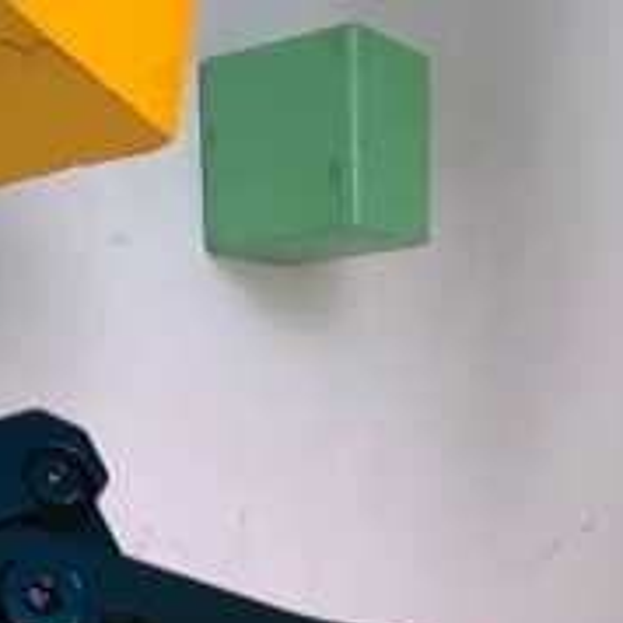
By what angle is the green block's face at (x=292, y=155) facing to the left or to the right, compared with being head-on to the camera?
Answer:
to the left by 29 degrees
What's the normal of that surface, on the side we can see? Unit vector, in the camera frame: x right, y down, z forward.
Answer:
[-0.46, -0.06, -0.89]
